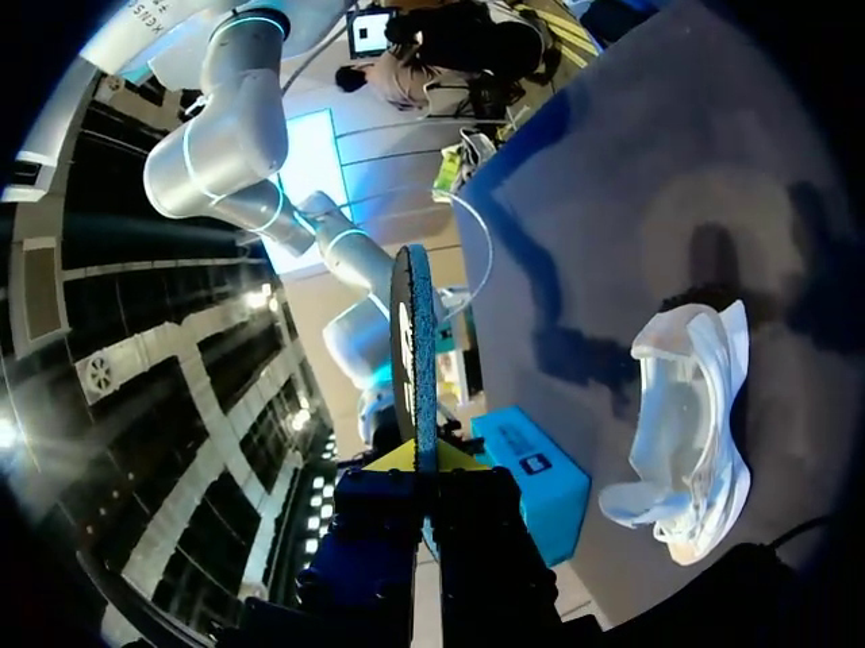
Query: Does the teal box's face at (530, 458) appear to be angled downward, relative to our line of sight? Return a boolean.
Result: false
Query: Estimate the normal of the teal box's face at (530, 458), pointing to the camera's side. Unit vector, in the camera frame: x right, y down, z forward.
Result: [-0.18, -0.97, -0.18]
